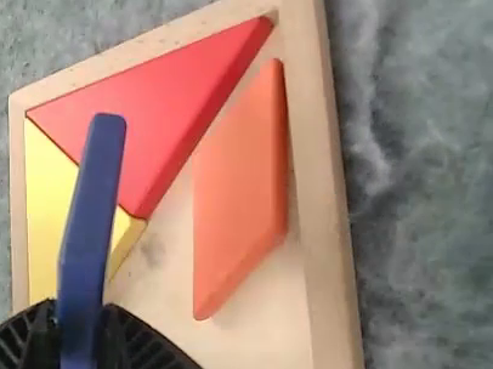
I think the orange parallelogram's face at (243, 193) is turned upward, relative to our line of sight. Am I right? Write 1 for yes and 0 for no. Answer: 1
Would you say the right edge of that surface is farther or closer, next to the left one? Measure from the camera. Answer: Closer.
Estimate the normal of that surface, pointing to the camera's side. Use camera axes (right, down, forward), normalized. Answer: [-0.45, -0.14, -0.88]
